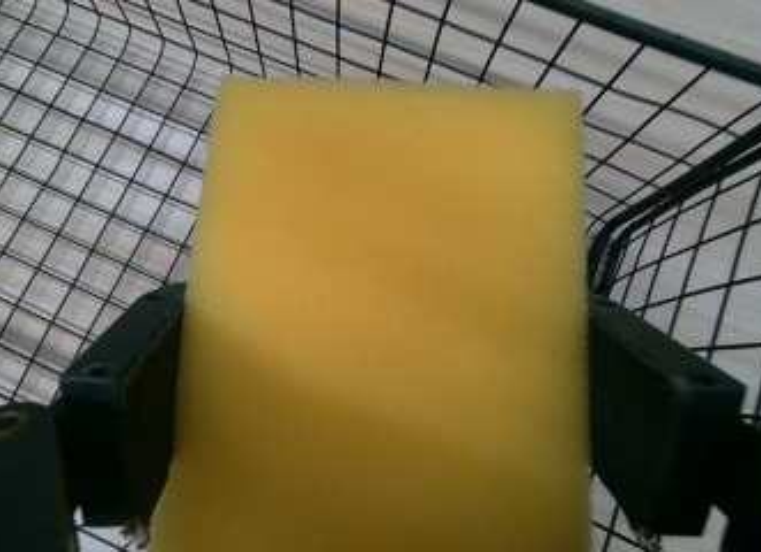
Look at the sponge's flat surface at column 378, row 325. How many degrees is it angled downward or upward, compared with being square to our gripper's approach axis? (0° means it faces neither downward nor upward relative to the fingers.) 28° up
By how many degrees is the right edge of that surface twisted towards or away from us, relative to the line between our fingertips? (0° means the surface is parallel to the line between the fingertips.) 3° towards
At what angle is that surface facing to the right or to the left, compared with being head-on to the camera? 4° right
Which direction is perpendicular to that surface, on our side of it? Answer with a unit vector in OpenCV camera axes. [0.07, -0.17, -0.98]
